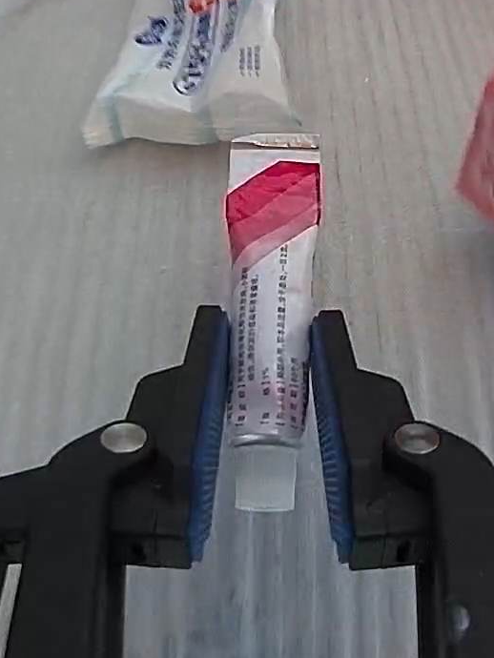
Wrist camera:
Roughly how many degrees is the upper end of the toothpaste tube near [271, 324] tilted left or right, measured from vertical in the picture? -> Right by 3 degrees
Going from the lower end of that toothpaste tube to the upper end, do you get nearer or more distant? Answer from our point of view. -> More distant
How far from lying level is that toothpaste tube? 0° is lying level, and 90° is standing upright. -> 11 degrees
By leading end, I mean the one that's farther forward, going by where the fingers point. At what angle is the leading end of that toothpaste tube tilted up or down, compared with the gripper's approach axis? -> Up by 50 degrees
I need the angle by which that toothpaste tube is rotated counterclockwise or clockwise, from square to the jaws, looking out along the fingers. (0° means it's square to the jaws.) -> Clockwise by 4 degrees
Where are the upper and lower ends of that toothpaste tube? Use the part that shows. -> [282, 134] and [260, 513]
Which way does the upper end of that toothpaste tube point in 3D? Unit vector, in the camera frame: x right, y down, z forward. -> (0.07, -0.98, 0.17)
